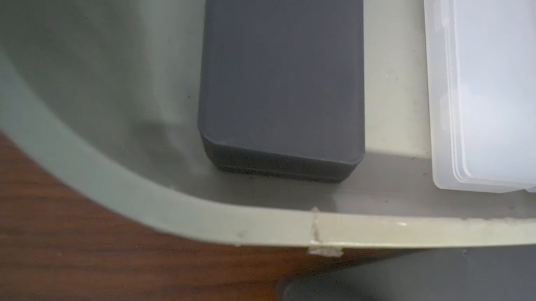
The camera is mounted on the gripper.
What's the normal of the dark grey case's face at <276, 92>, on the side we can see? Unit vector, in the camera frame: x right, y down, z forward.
[0.06, -0.32, -0.95]
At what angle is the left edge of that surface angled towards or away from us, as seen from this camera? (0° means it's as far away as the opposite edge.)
7 degrees towards
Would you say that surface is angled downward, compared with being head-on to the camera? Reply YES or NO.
NO
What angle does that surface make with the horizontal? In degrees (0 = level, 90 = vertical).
0 degrees
